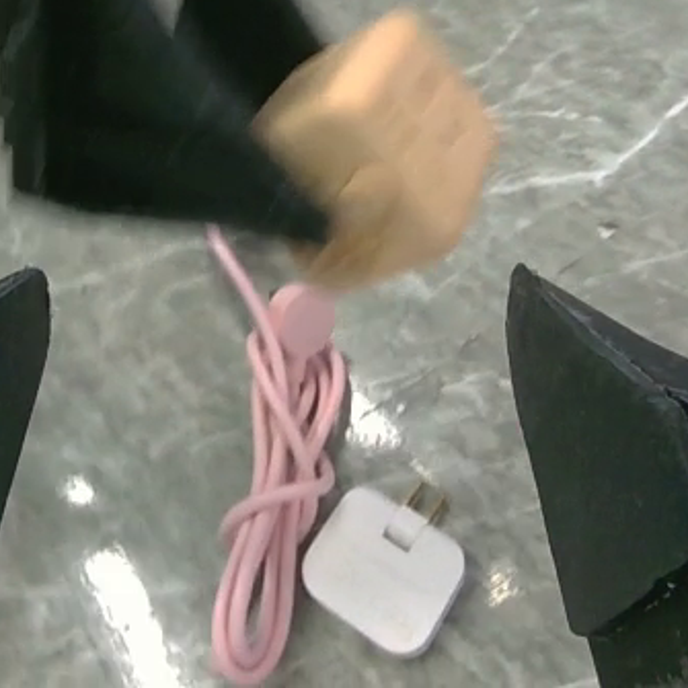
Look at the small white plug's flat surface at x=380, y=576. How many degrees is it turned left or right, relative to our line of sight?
5 degrees left

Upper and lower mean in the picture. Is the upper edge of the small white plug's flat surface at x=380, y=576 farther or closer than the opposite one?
farther

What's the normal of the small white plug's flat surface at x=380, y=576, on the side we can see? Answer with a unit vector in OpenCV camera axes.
x=-0.12, y=-0.47, z=-0.87

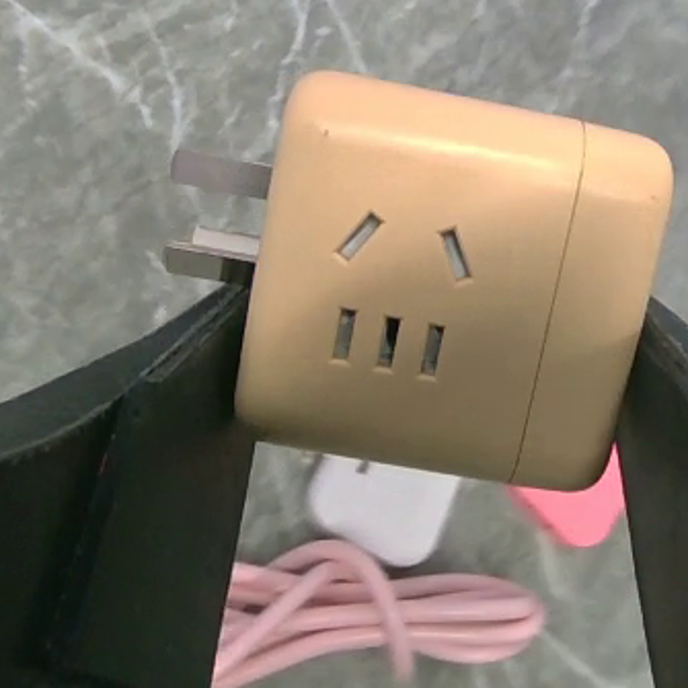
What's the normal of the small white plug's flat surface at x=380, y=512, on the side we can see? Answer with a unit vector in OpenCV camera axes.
x=0.31, y=-0.27, z=-0.91

